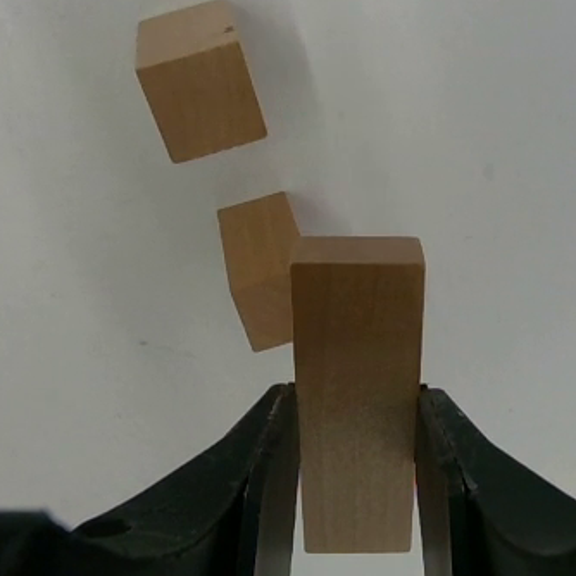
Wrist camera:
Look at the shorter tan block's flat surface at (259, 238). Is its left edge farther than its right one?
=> Yes
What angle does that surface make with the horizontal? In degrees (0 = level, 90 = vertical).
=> 90 degrees
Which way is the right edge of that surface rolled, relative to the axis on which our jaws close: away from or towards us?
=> Towards
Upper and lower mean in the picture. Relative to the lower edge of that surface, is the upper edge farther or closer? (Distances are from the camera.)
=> Farther
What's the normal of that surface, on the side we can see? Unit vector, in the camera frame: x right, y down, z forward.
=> x=-0.24, y=-0.78, z=-0.57
